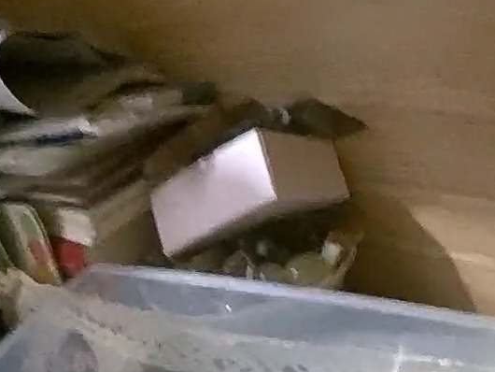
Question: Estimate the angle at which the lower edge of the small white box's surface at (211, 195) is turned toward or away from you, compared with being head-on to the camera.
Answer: 8 degrees away from me

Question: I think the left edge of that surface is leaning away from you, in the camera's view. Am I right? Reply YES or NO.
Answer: YES

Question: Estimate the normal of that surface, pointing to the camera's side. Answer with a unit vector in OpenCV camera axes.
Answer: (-0.56, 0.08, -0.82)

